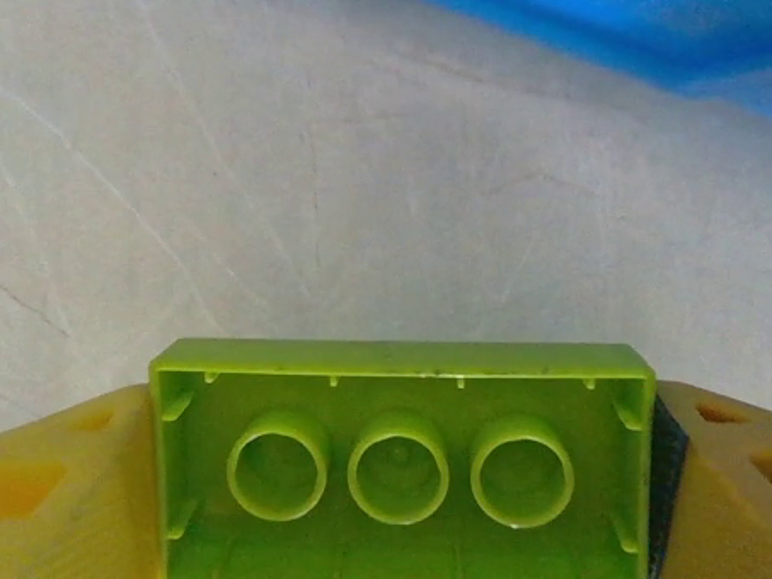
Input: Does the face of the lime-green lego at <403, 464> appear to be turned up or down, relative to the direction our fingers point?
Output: up
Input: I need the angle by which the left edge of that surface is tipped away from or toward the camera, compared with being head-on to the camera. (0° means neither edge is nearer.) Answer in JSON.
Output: {"direction": "away", "degrees": 4}
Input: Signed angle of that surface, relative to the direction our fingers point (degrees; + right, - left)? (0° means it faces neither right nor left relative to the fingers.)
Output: -4
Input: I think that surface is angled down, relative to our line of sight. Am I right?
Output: yes
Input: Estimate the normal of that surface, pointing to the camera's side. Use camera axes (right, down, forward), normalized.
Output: x=-0.09, y=0.24, z=-0.97
